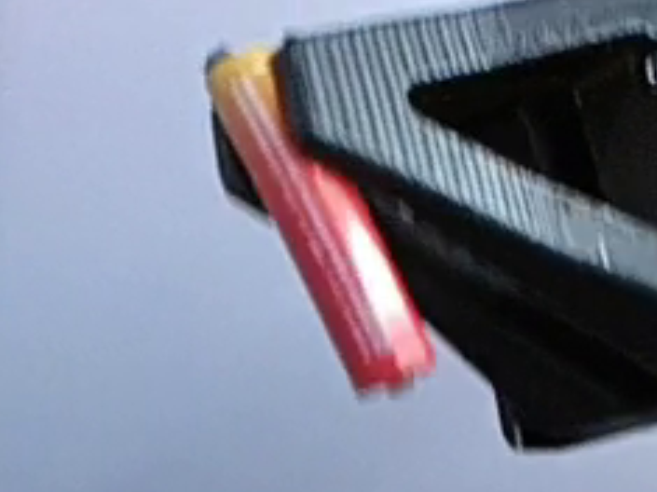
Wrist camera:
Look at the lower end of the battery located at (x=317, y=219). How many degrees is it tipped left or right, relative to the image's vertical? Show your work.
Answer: Ends: lower (x=415, y=384); upper (x=213, y=57)
Result: Right by 32 degrees
